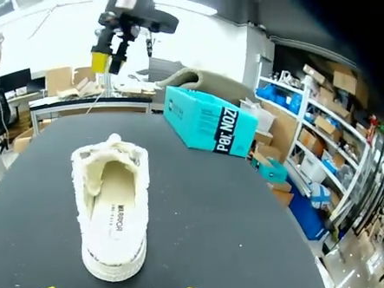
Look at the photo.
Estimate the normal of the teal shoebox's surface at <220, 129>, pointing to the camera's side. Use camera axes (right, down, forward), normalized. (0.30, 0.42, -0.86)
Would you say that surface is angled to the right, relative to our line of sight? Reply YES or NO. YES
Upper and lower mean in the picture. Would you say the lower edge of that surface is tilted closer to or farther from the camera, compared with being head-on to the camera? Farther
